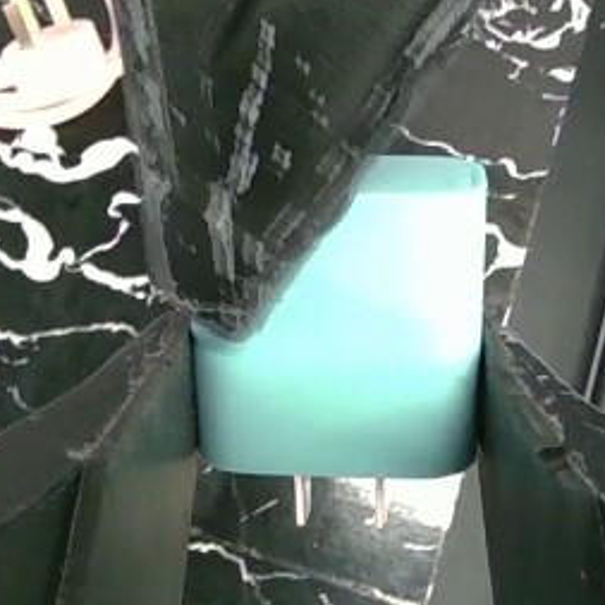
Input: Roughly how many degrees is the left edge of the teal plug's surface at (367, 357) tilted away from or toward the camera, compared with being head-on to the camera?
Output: 0°
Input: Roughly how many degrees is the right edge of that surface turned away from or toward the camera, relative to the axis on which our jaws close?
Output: 1° toward
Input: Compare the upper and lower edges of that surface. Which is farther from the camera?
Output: lower
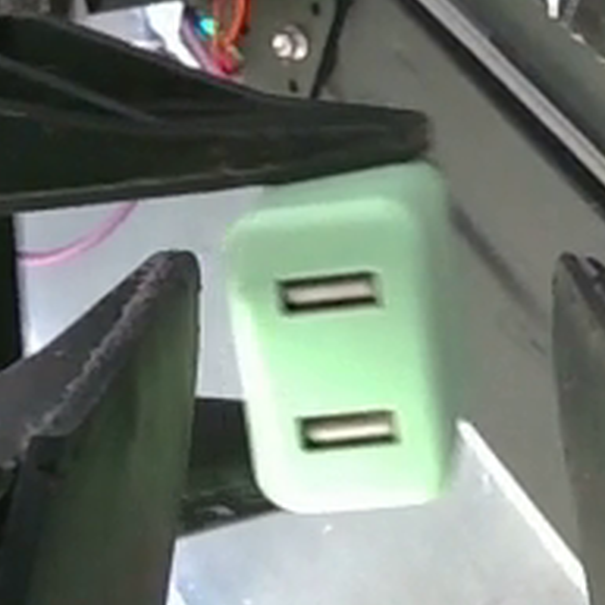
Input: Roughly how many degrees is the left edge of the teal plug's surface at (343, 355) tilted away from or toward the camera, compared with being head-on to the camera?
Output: 11° away
